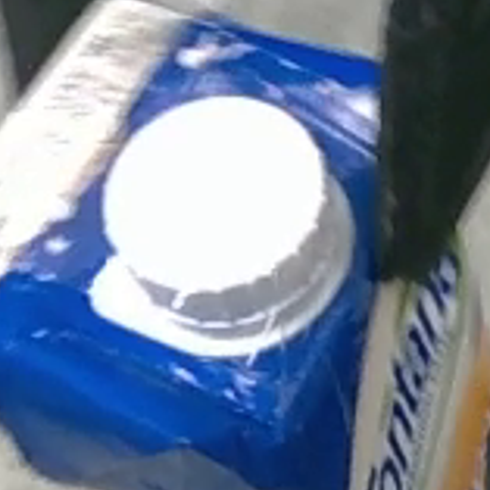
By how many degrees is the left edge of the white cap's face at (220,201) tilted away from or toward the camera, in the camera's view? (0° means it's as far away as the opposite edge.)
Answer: away from the camera by 14°
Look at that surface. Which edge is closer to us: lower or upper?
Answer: the lower edge
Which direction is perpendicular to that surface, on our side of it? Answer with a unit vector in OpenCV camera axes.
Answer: (-0.19, -0.47, -0.86)
